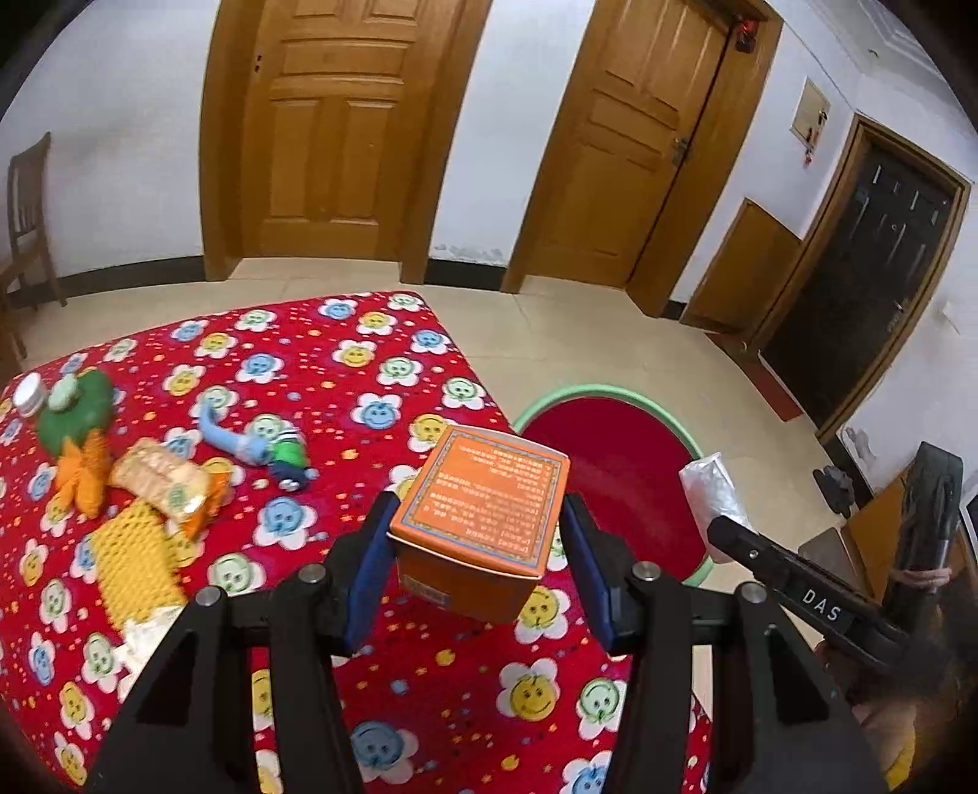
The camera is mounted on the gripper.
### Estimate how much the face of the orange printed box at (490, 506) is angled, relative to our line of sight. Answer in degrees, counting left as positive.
-9

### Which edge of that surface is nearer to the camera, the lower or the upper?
Lower

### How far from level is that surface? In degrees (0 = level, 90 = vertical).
7°

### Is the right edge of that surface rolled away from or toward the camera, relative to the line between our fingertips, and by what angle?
6° away

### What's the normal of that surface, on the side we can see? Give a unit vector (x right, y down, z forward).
[0.13, -0.73, -0.67]

